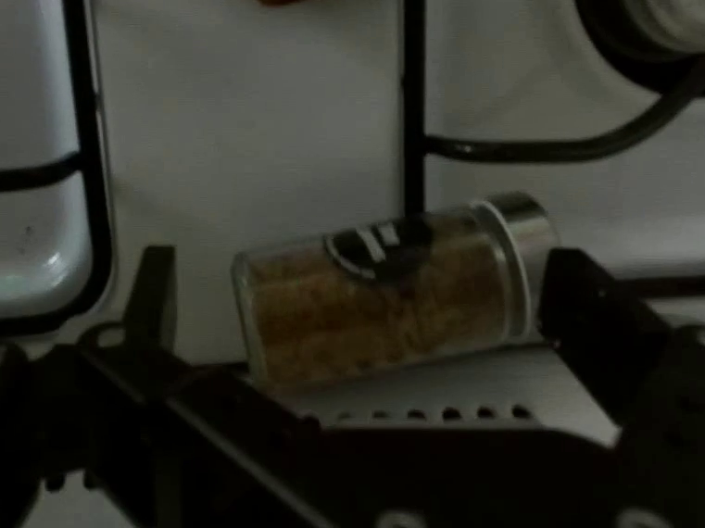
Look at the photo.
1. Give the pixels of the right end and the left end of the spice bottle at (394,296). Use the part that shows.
(564,255) and (240,332)
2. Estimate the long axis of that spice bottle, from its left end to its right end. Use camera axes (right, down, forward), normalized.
(0.96, -0.24, 0.13)
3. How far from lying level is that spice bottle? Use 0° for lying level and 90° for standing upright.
1°.
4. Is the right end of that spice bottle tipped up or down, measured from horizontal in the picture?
Up.
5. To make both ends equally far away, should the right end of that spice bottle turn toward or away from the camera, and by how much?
Turn it toward the camera by 11°.
